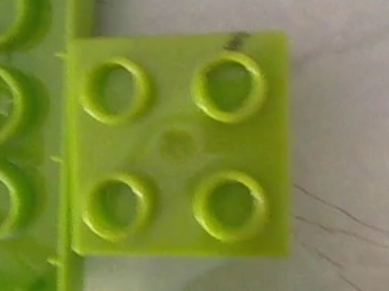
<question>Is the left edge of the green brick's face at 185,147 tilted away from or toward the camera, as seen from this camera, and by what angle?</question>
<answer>Away from the camera by 9 deg</answer>
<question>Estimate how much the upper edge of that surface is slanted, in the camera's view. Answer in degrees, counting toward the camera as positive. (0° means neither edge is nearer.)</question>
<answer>2</answer>
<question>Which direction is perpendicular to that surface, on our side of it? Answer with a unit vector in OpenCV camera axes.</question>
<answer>[-0.14, 0.03, -0.99]</answer>
